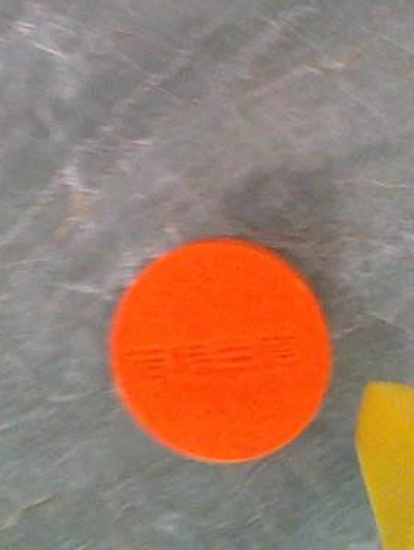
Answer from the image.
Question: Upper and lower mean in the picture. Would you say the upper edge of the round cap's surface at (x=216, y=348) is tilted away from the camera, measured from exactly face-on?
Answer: no

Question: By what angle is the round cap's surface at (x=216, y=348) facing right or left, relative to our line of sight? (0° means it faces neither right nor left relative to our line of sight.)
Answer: 5 degrees left

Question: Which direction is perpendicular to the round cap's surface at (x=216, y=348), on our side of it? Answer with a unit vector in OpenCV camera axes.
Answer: (-0.10, 0.10, -0.99)

